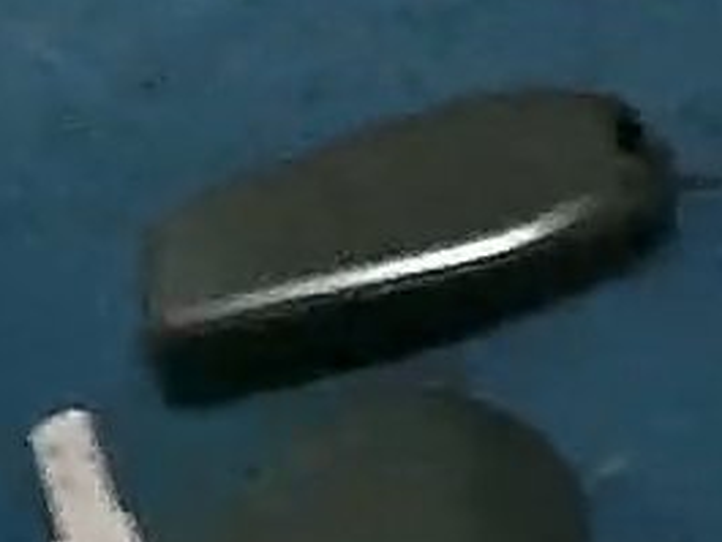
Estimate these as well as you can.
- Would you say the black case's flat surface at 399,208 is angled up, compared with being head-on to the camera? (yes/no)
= yes
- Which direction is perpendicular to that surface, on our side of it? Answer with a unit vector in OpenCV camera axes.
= x=-0.22, y=-0.71, z=-0.66
